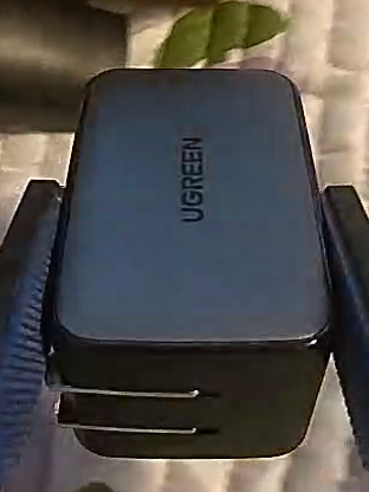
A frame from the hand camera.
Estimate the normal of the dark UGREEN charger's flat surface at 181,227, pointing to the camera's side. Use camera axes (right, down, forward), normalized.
(-0.01, -0.59, -0.81)
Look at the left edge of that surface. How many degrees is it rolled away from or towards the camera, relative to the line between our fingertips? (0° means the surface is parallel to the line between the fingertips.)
0 degrees
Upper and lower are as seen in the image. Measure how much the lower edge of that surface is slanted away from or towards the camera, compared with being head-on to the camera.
38 degrees towards
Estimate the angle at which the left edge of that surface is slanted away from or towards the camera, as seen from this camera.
1 degree away
